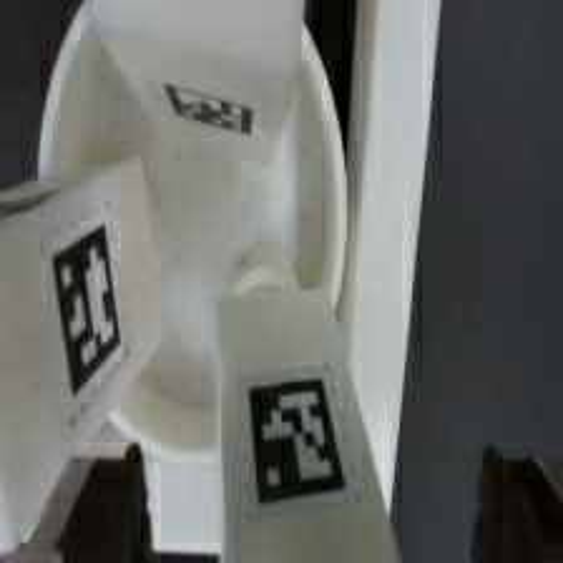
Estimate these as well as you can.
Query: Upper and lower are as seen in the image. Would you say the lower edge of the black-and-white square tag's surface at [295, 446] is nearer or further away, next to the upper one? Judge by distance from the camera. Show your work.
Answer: Normal (right, down, forward): (0.03, -0.81, -0.58)
Result: nearer
